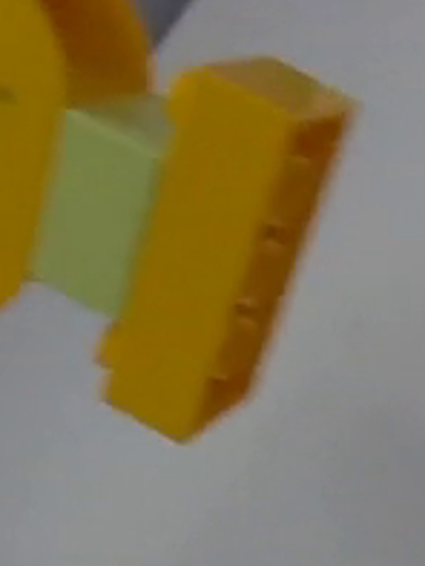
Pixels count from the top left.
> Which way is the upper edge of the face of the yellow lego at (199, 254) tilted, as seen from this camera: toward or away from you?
toward me
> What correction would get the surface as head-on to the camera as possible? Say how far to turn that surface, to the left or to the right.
turn it to the right by 24 degrees
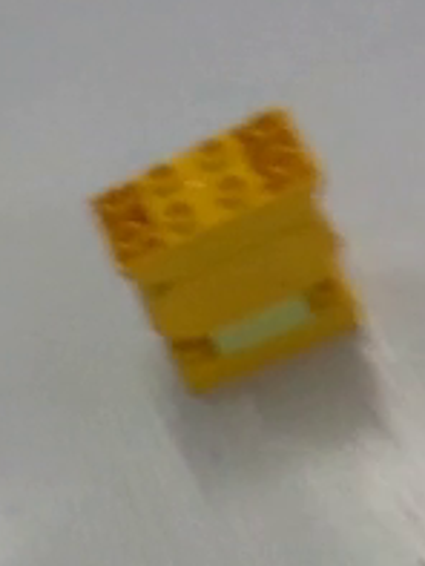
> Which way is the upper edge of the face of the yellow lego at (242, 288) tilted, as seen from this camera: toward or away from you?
toward me
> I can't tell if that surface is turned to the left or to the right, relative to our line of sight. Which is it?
to the right
